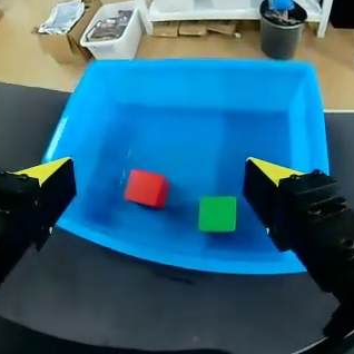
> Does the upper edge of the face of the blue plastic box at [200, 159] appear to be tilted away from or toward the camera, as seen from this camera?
Away.
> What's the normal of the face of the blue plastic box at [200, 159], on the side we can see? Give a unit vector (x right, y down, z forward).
x=-0.19, y=-0.25, z=-0.95
